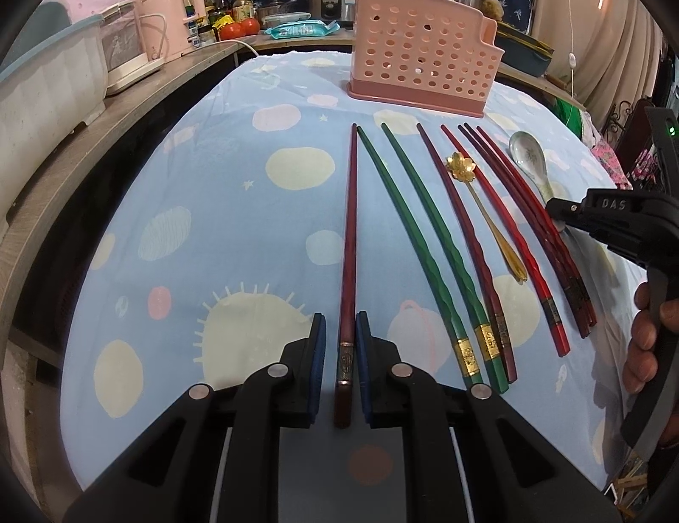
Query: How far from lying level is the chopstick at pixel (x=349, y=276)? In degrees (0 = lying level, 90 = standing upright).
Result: 0°.
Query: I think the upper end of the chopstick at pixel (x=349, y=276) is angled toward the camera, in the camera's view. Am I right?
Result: No.
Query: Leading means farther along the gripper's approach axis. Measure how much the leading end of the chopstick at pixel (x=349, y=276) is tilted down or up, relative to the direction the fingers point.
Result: 41° up.
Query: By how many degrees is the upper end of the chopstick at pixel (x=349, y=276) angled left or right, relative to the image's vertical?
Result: 2° right.
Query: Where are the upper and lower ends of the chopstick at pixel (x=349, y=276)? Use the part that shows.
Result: (x=353, y=123) and (x=342, y=429)
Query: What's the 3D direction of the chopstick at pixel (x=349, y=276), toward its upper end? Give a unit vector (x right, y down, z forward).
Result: [0.05, -0.85, 0.53]
